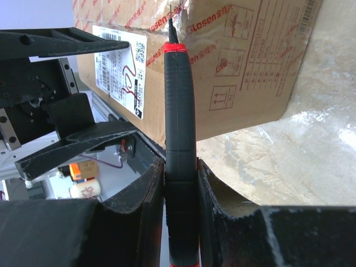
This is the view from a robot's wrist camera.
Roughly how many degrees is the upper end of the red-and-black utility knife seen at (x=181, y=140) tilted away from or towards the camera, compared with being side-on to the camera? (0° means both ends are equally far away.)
2° away

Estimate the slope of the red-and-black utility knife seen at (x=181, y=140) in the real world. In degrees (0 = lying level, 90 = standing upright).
12°

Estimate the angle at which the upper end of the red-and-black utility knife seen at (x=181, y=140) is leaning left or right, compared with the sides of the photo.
1° left

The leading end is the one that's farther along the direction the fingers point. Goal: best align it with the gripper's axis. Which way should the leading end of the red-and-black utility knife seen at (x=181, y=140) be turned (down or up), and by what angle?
Turn it 37° down

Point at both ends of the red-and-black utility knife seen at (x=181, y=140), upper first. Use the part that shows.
(x=178, y=16) and (x=184, y=266)

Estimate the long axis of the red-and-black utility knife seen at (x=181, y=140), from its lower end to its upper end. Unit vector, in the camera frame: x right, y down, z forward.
[-0.02, -1.00, 0.06]

